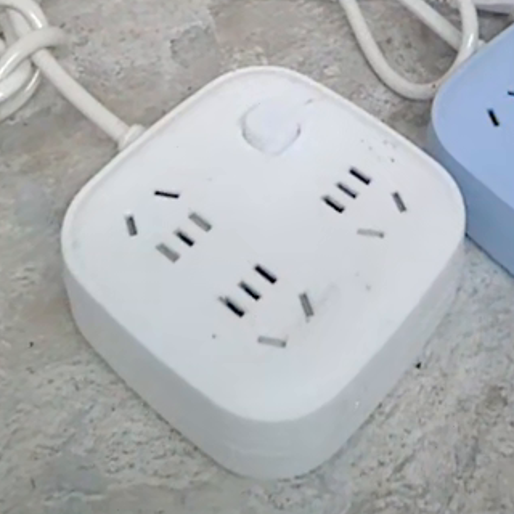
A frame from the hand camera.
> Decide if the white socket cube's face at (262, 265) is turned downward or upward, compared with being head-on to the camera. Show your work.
Normal (right, down, forward): (-0.02, -0.60, -0.80)
Result: Up.
